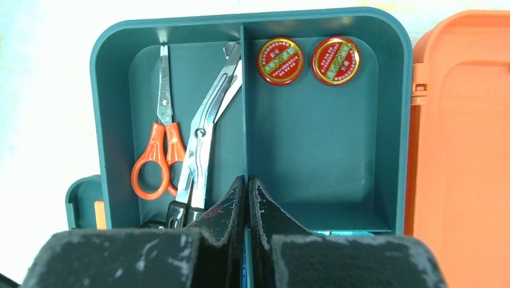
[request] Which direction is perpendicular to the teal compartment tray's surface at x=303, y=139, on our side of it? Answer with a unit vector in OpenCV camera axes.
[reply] x=-0.06, y=0.13, z=-0.99
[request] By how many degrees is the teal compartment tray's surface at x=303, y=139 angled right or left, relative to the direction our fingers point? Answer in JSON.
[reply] {"direction": "left", "degrees": 6}
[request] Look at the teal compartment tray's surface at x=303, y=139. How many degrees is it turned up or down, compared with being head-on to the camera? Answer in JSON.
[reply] {"direction": "down", "degrees": 7}
